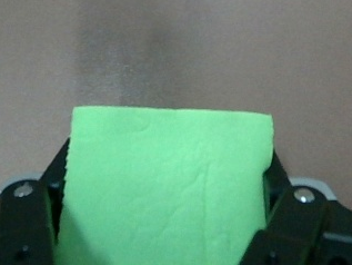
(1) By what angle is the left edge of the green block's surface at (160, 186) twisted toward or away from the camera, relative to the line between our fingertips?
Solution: 5 degrees toward.
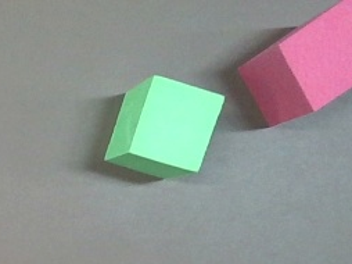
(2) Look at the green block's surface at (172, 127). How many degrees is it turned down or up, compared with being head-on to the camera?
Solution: 7 degrees up.
